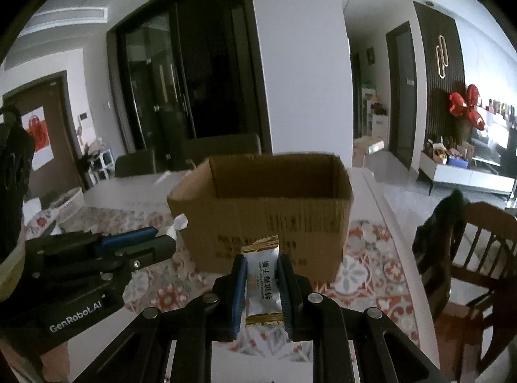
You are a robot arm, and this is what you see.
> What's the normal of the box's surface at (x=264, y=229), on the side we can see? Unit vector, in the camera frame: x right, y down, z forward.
[-0.23, 0.51, -0.83]
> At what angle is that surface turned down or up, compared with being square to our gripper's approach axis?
Down by 21 degrees
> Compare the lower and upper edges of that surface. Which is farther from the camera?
Lower
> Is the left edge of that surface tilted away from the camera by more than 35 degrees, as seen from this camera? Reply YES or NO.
NO
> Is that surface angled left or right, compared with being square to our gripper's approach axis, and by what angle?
Left by 13 degrees
